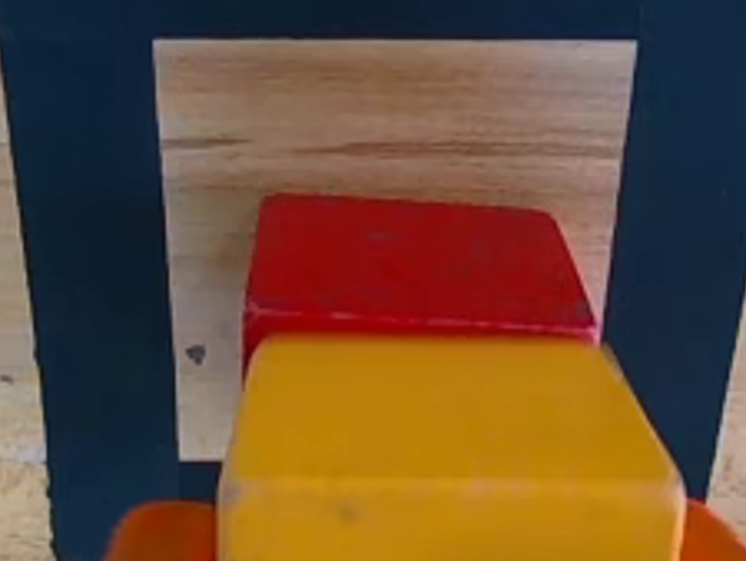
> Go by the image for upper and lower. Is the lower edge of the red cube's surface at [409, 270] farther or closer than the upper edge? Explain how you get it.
Normal (right, down, forward): (0.07, -0.94, -0.34)
Result: Closer
